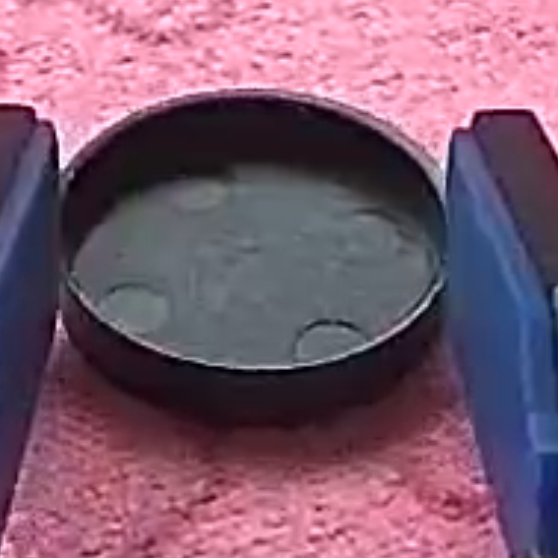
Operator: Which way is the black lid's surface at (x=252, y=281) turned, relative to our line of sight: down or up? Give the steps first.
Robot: Normal (right, down, forward): x=0.07, y=-0.53, z=-0.84
Result: Up
